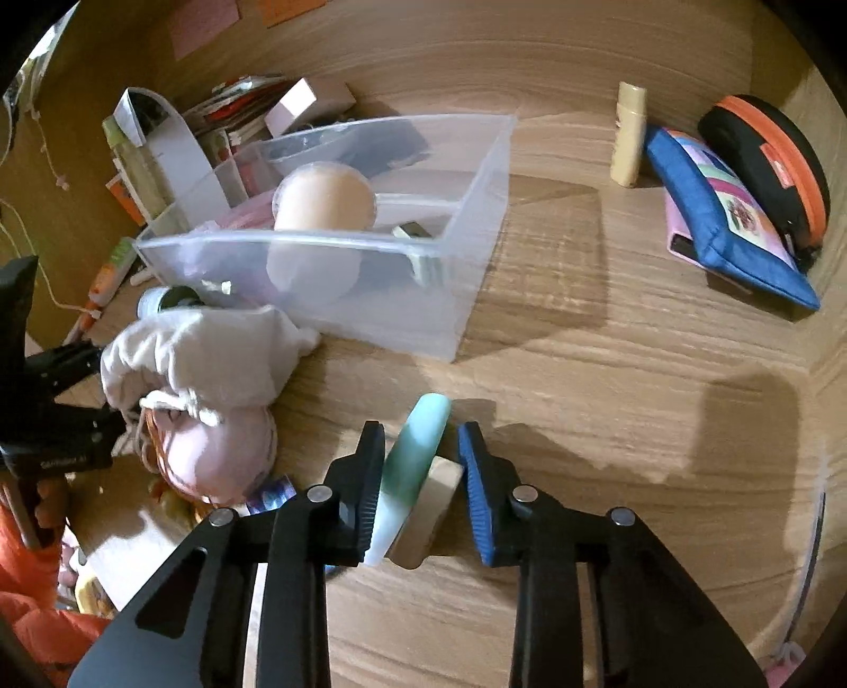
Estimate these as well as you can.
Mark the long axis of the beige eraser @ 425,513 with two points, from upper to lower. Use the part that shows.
450,460 and 400,566
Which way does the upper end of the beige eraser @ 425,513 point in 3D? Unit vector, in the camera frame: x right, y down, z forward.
[0.40, -0.87, 0.28]
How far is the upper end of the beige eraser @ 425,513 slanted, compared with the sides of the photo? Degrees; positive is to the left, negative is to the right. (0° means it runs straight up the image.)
-25
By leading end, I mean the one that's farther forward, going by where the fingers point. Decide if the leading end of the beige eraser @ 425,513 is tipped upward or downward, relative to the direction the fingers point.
upward
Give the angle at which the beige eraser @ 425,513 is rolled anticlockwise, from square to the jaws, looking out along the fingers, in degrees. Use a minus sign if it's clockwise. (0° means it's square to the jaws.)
-27
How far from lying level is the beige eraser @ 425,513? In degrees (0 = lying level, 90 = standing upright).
13°
